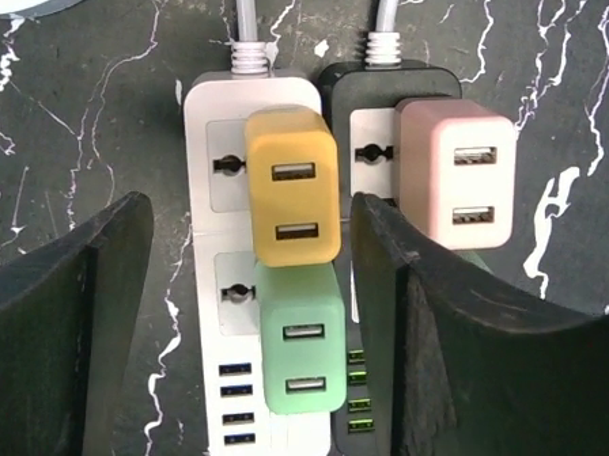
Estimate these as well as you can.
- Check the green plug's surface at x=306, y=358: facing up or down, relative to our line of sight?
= Down
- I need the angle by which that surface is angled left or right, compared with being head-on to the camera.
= Right by 5 degrees
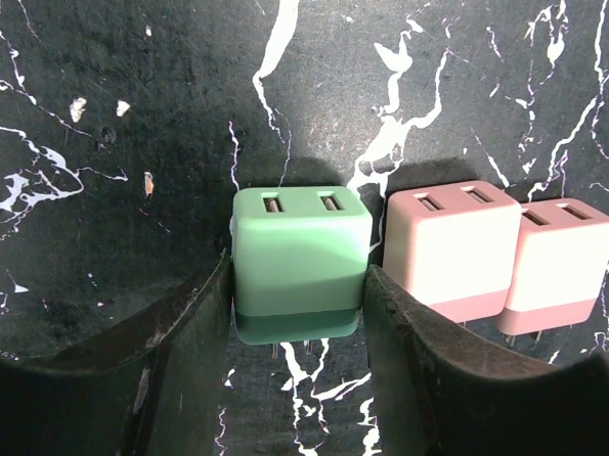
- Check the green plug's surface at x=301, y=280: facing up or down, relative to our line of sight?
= Down
